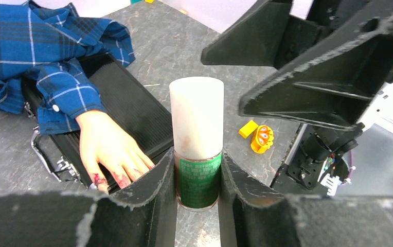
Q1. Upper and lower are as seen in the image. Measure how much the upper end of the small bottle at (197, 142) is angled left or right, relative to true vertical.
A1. Left by 18°.

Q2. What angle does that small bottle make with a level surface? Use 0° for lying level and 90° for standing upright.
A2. 61°.

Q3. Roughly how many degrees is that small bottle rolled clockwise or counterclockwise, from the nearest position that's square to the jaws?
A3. Clockwise by 1°.

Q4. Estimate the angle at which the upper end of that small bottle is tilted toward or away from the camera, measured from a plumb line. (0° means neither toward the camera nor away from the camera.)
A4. Away from the camera by 25°.

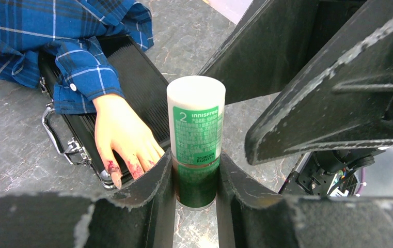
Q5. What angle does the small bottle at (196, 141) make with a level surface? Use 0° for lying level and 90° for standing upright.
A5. 63°.

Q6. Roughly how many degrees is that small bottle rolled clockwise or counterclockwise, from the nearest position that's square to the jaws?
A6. Clockwise by 1°.

